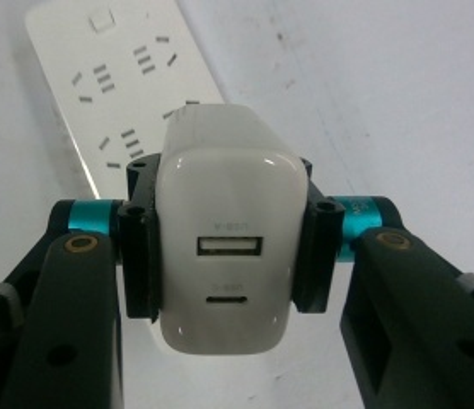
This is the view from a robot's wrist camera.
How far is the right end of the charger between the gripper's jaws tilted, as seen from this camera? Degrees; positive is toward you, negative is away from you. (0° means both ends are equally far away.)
-5
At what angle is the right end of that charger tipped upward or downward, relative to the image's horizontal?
0 degrees
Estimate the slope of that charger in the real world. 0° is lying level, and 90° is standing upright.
3 degrees
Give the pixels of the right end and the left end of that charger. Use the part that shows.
261,246 and 198,246
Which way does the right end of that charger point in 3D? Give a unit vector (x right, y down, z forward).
[0.99, -0.01, 0.11]
